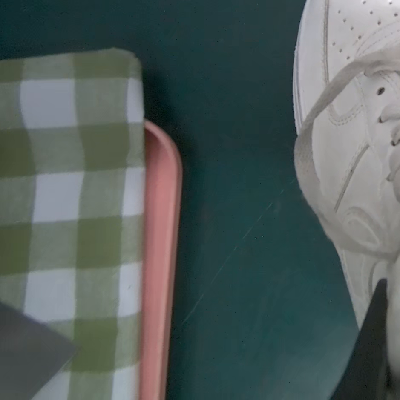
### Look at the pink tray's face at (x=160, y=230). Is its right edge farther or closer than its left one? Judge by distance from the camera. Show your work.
Normal (right, down, forward): [-0.56, 0.04, -0.83]
Result: closer

